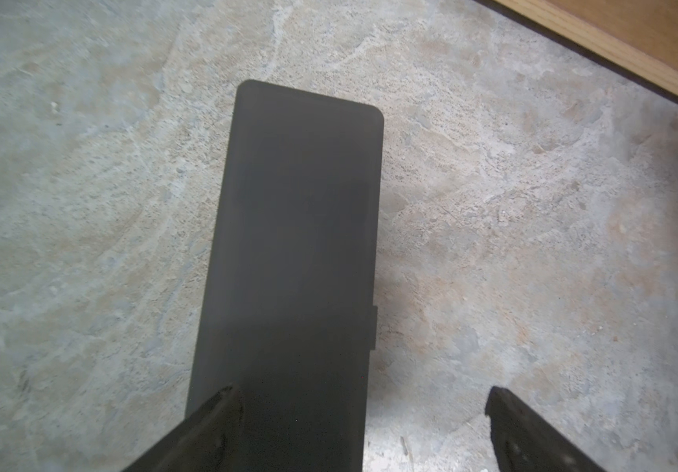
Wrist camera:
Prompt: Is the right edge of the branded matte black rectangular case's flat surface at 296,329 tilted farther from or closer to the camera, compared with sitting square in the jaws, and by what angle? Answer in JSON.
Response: {"direction": "farther", "degrees": 12}

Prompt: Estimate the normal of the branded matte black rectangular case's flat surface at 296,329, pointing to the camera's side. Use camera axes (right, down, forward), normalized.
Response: (0.10, -0.25, -0.96)

